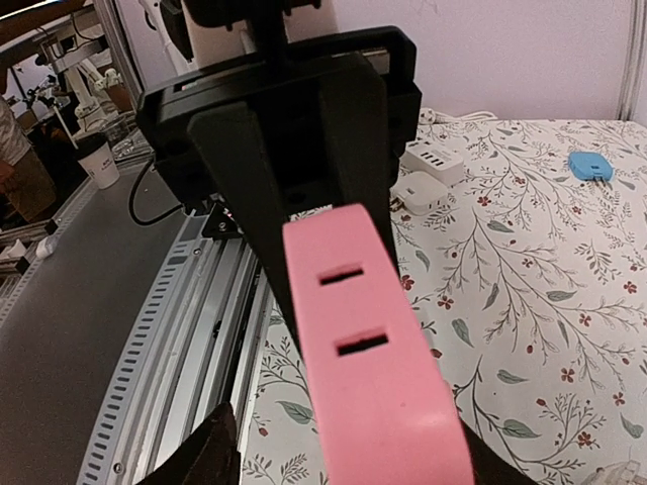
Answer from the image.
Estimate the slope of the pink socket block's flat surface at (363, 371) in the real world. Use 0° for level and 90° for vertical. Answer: 1°
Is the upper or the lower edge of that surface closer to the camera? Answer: lower
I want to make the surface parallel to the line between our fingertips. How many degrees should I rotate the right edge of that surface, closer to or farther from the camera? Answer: turn it 9° farther from the camera
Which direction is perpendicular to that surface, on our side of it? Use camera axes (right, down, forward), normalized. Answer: (-0.18, -0.74, -0.65)
